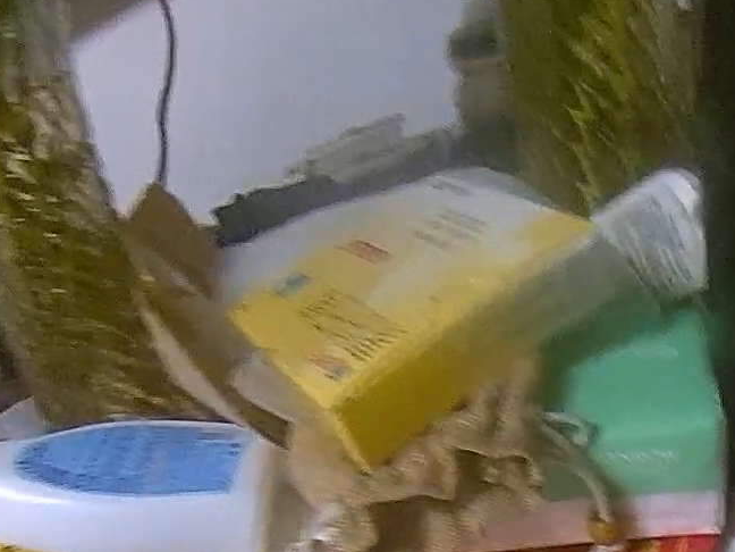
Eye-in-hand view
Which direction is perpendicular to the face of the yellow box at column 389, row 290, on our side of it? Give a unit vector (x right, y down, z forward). (-0.39, -0.82, -0.42)
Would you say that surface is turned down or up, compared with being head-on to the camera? up
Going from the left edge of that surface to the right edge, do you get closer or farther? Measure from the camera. closer
